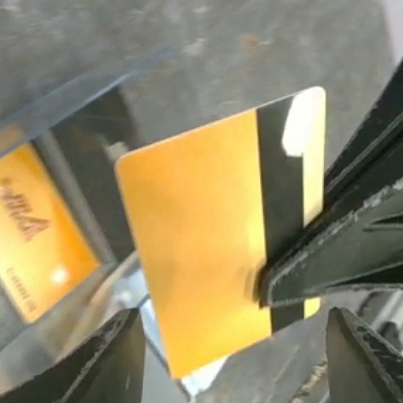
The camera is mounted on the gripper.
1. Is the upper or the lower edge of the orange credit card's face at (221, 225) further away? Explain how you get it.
Normal (right, down, forward): (0.39, 0.50, -0.77)
Result: the lower edge
